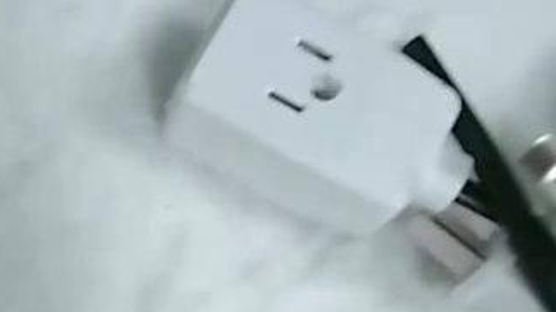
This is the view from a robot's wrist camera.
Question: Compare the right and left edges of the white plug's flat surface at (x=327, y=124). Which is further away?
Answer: right

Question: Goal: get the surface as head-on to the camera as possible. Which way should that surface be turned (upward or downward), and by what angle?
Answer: turn it 21° down

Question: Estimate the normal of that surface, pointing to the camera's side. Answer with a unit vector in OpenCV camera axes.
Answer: (0.29, -0.31, -0.90)

